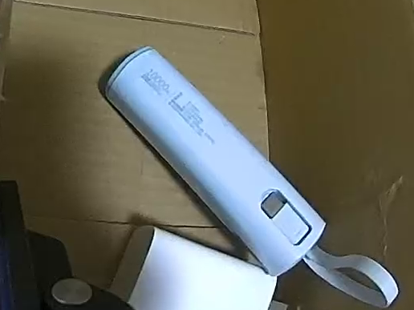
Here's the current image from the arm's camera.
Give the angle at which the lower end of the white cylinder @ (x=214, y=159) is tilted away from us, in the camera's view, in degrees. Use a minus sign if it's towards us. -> -5
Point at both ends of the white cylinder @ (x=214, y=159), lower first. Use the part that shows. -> (x=305, y=255) and (x=119, y=64)
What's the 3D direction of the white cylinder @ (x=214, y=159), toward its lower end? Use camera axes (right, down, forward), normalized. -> x=0.71, y=0.70, z=-0.10
